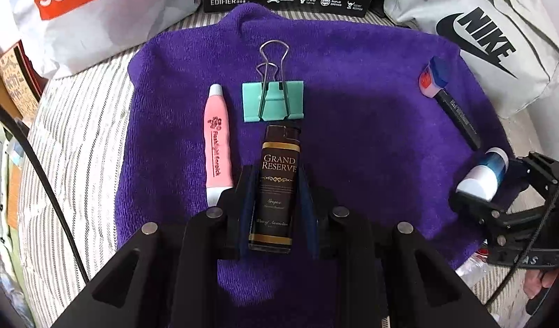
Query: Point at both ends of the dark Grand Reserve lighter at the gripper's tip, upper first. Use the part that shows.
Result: x=283, y=122 and x=268, y=252
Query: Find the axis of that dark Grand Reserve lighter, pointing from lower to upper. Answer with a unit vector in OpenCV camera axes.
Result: [0.11, -0.94, 0.32]
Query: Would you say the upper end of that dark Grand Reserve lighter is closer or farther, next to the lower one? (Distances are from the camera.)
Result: Farther.
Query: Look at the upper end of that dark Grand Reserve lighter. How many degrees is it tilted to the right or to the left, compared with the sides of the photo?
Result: 7 deg to the right.
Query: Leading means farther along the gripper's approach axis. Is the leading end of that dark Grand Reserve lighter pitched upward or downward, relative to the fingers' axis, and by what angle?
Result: 43 deg upward.
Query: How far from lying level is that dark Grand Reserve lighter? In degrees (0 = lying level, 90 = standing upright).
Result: 1 deg.
